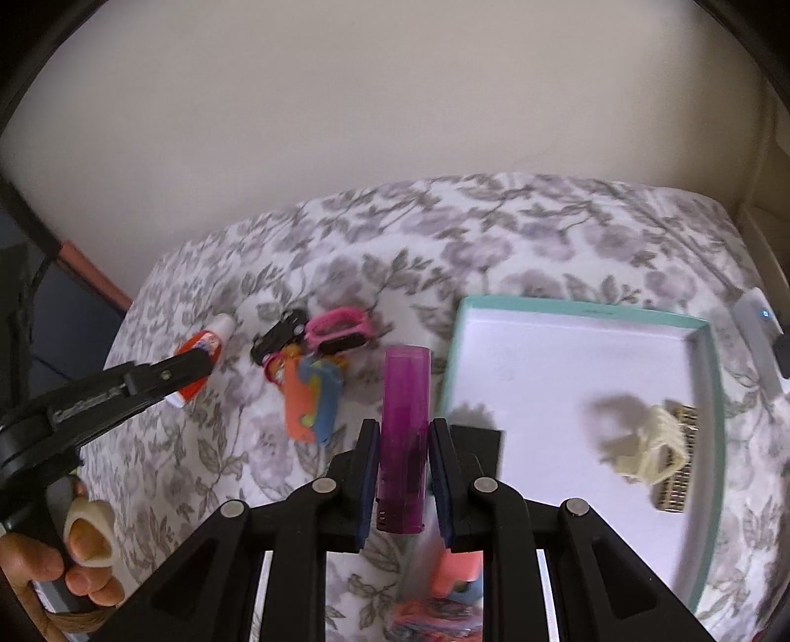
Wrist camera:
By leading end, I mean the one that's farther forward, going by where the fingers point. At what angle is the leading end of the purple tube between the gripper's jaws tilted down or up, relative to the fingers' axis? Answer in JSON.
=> {"direction": "up", "degrees": 60}
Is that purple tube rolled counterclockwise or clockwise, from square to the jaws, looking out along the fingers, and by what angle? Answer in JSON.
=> {"direction": "clockwise", "degrees": 5}
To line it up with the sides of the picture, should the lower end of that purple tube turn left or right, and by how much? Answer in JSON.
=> {"turn": "right", "degrees": 4}
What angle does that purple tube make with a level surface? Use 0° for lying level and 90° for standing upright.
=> 11 degrees
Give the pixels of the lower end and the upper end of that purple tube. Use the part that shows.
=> column 397, row 533 and column 411, row 345
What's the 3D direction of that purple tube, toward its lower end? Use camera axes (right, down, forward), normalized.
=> [-0.08, 0.94, -0.34]
